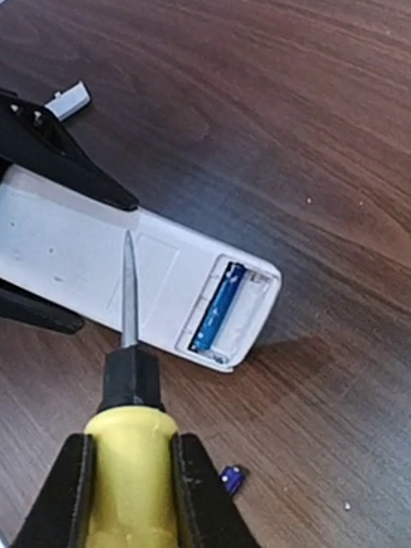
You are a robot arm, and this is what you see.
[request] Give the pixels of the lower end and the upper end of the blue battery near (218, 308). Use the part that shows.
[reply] (197, 352) and (239, 264)
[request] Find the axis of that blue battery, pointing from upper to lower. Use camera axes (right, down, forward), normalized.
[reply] x=-0.39, y=0.89, z=0.22
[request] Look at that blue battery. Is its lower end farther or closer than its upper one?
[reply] farther
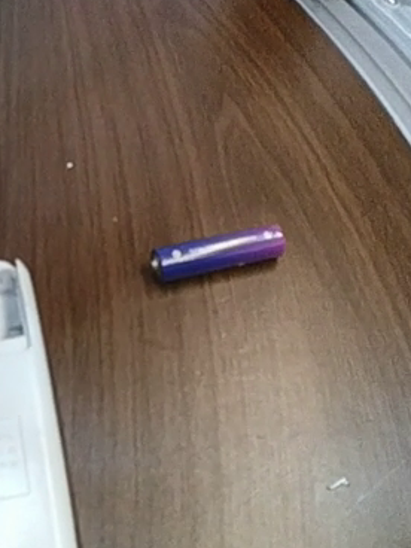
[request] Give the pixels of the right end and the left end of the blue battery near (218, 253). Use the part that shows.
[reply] (284, 238) and (151, 268)
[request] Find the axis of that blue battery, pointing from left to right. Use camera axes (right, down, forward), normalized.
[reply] x=0.91, y=-0.22, z=0.35
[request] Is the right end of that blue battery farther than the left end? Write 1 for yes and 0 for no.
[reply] 1
